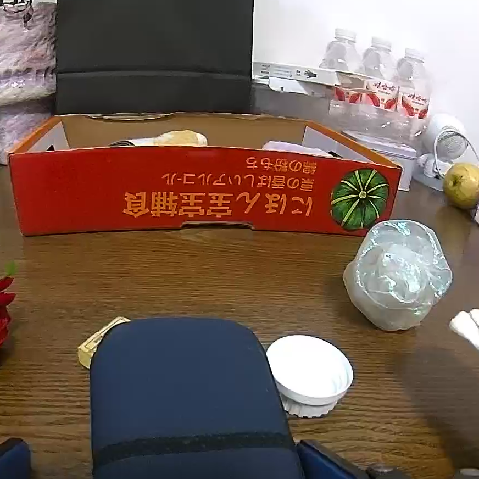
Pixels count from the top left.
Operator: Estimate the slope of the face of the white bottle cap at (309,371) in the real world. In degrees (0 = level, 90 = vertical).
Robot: 3 degrees.
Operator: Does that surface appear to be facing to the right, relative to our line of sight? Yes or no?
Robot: Yes.
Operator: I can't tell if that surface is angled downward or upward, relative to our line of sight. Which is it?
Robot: Up.
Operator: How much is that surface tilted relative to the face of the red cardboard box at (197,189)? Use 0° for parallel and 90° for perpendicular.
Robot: 89 degrees.
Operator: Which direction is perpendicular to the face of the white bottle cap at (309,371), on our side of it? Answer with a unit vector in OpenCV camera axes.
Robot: [0.12, -0.89, -0.44]
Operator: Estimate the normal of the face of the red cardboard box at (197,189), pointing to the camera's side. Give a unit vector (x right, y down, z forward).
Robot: [0.21, 0.48, -0.85]
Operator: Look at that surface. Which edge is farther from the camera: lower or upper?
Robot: Lower.
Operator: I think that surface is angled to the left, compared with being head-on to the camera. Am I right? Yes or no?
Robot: No.
